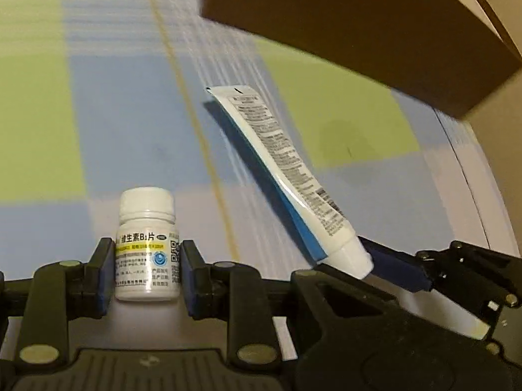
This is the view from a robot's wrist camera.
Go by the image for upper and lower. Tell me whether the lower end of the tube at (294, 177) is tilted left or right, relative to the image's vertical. right
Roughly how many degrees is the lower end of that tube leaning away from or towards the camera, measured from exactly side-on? 10 degrees towards
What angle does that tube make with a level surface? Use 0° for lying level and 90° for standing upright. 5 degrees
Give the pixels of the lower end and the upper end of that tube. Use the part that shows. (356, 283) and (223, 75)
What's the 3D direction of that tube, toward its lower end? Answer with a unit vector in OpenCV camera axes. [0.52, 0.84, -0.16]
